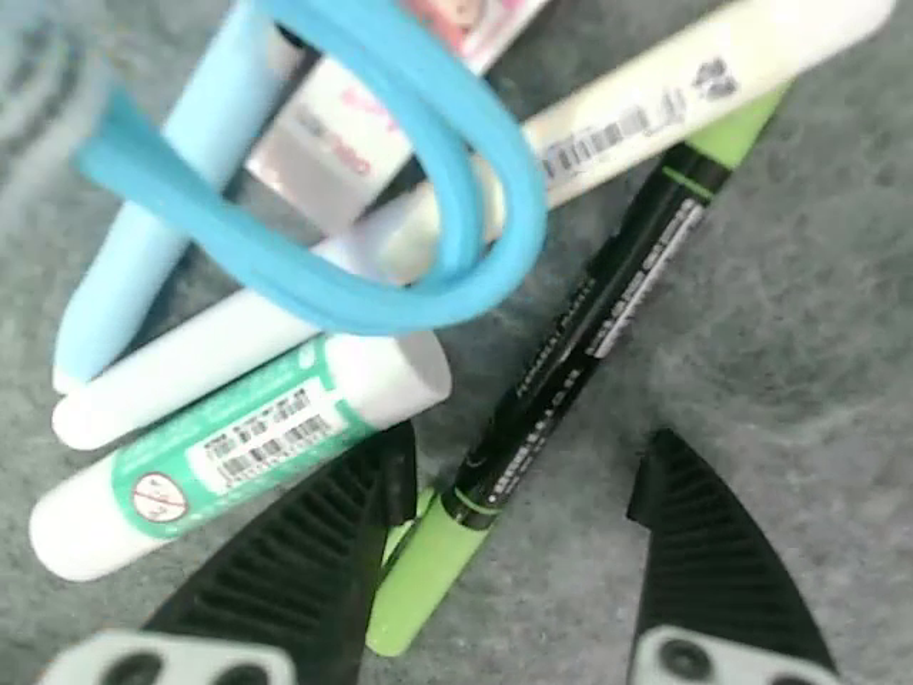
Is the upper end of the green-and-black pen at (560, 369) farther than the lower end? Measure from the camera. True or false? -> false
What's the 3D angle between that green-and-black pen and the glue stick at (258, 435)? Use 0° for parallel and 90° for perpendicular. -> 31 deg
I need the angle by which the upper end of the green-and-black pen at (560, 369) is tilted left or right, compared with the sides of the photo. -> right by 33 deg
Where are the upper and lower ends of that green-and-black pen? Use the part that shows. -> (755, 73) and (374, 651)
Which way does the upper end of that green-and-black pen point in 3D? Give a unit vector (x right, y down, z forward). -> (0.46, -0.81, -0.37)
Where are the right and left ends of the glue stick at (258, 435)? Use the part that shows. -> (437, 341) and (35, 552)
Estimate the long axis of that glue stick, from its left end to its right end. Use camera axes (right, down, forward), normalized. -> (0.85, -0.44, -0.28)
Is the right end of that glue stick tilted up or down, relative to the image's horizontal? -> up
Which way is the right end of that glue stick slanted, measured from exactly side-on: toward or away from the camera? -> toward
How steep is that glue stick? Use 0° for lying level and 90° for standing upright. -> 0 deg
